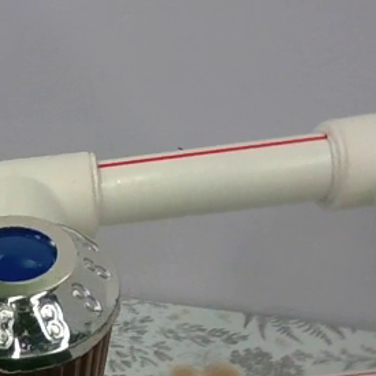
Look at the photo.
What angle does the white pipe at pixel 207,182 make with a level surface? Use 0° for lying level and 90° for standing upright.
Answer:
1°
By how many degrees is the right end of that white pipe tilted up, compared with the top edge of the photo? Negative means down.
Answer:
6
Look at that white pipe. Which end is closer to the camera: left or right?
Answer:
the left end
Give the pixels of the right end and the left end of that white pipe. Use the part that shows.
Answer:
331,170 and 98,193
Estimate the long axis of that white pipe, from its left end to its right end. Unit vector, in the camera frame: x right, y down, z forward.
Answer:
[0.98, -0.06, 0.21]
